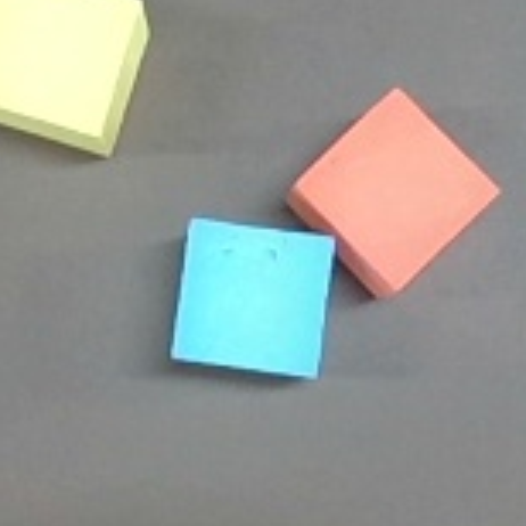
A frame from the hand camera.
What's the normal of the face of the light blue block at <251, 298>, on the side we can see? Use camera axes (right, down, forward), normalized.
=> [0.02, -0.07, -1.00]
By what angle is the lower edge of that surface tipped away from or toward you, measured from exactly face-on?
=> toward me by 3 deg
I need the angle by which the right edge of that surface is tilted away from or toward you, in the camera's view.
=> away from me by 1 deg
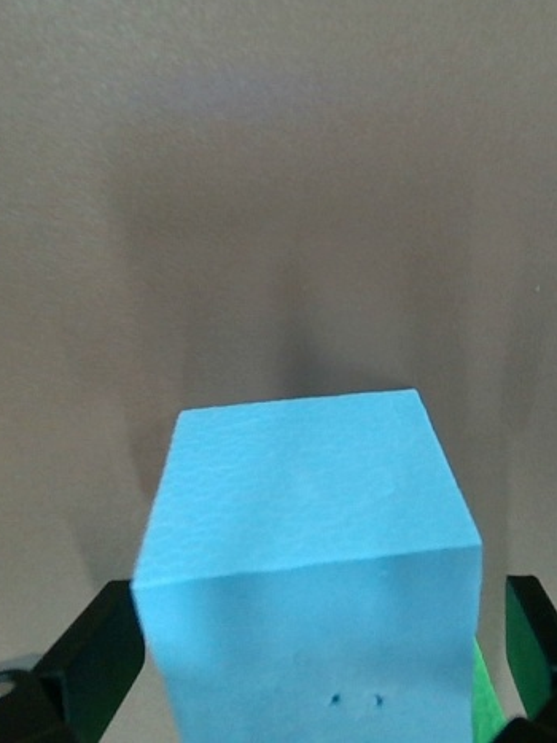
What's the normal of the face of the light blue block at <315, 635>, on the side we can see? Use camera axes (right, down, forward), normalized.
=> [-0.01, 0.41, -0.91]
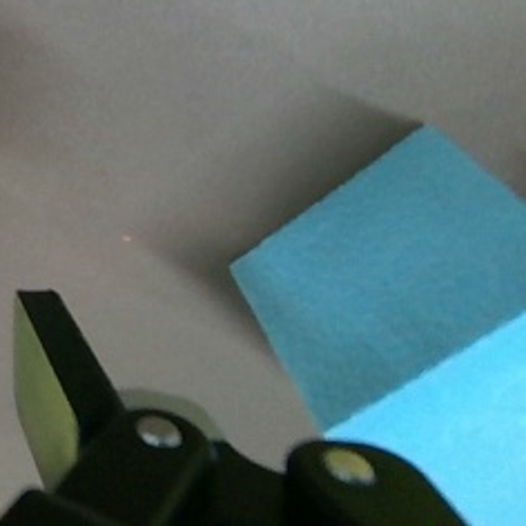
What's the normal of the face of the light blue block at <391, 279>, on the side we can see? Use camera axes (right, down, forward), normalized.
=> [-0.55, -0.58, -0.60]
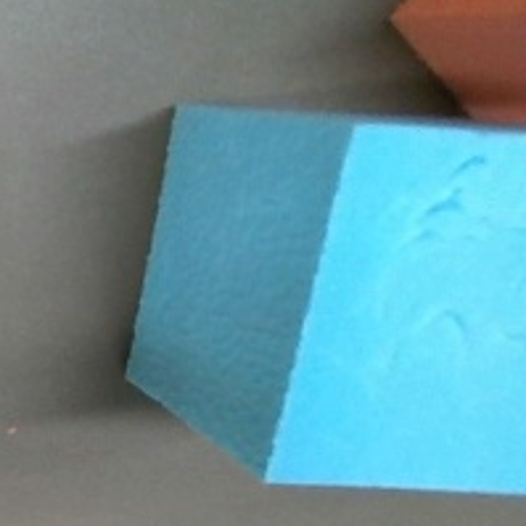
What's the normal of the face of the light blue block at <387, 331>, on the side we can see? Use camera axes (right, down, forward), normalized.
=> [0.47, 0.21, -0.86]
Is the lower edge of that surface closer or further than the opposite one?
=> further
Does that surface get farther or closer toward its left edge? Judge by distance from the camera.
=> closer
